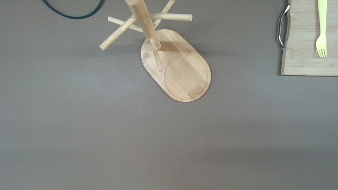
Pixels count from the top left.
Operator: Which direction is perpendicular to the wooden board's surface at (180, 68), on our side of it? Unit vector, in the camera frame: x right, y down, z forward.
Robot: x=-0.06, y=-0.01, z=-1.00
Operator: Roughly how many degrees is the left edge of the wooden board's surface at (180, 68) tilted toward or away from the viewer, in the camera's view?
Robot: 0°
